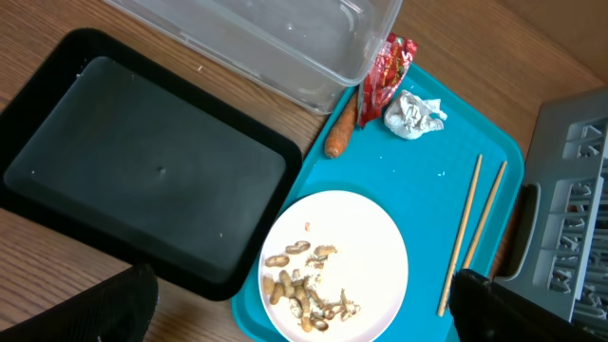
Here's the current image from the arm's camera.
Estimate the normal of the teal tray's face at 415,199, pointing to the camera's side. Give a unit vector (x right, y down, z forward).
[0.27, -0.13, -0.95]
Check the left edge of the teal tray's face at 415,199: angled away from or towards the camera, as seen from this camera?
Towards the camera.
